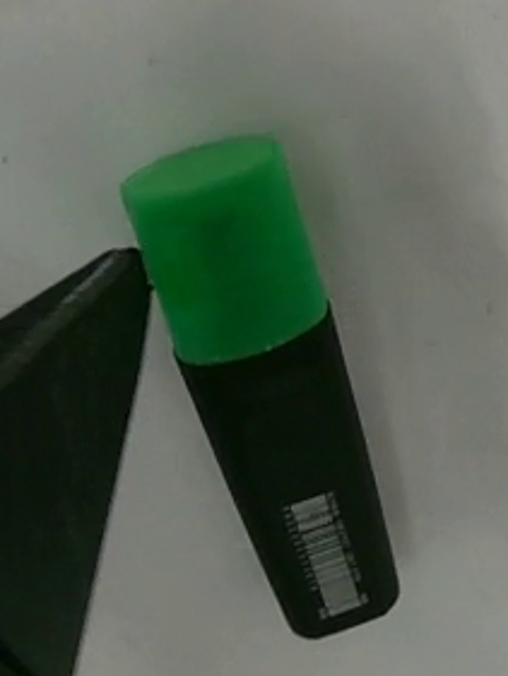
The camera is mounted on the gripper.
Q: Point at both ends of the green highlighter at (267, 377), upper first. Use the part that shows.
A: (197, 148) and (344, 629)
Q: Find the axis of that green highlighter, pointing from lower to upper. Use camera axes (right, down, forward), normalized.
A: [-0.25, -0.78, -0.57]
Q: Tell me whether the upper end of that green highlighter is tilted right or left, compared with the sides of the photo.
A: left
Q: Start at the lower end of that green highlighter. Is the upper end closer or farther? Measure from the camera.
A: closer
